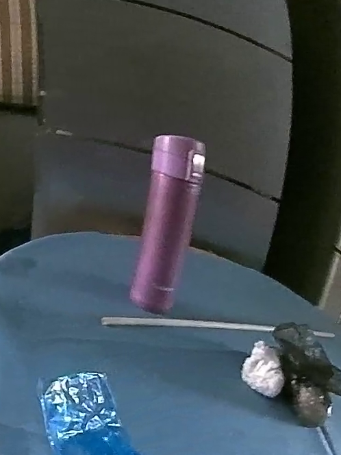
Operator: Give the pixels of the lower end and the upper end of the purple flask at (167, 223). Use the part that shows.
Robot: (147, 311) and (180, 134)
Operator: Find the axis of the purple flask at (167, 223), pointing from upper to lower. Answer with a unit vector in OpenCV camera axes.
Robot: [-0.26, 0.93, 0.24]
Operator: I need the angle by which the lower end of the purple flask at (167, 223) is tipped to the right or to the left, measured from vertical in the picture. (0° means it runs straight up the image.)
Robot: Left by 11°.
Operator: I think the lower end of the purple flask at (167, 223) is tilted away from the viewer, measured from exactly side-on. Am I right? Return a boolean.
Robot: True
